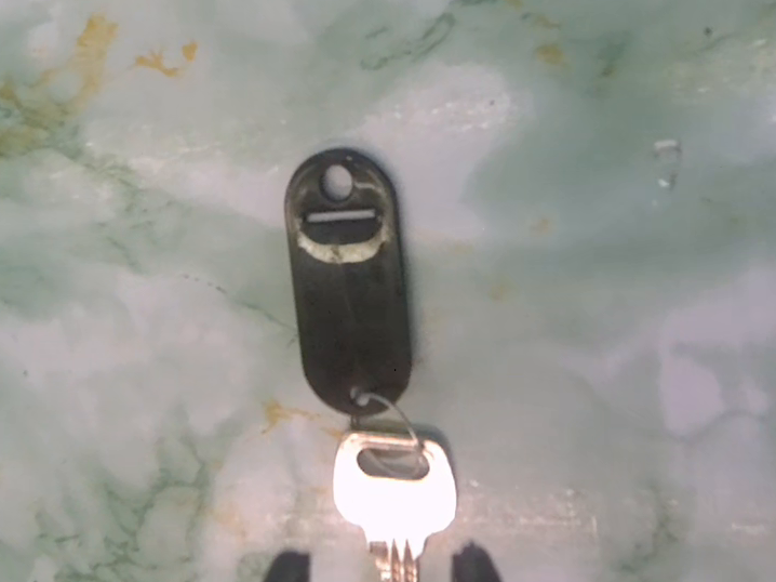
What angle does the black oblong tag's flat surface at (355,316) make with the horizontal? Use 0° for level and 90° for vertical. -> 4 degrees
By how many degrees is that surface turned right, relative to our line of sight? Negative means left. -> -16
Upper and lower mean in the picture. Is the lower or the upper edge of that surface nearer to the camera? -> upper
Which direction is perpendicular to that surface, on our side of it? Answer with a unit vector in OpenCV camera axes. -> x=-0.21, y=0.39, z=-0.90
